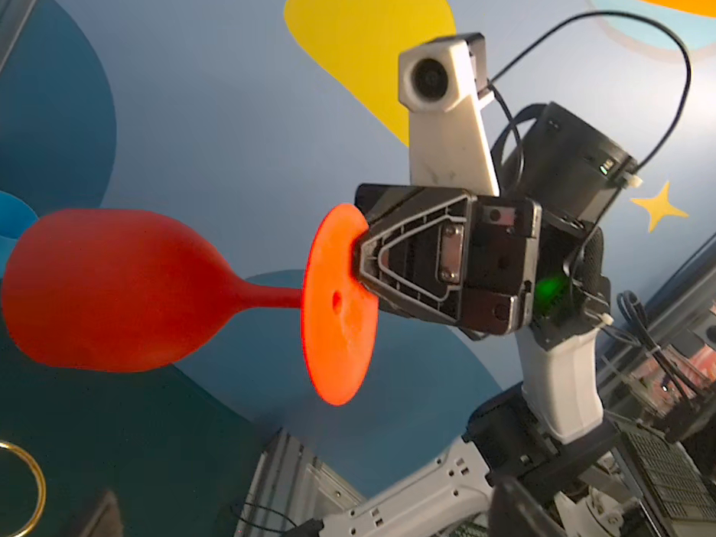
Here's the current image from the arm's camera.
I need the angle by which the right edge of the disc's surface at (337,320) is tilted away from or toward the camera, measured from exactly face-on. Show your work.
Normal (right, down, forward): (0.91, 0.04, -0.41)
Result: away by 64°

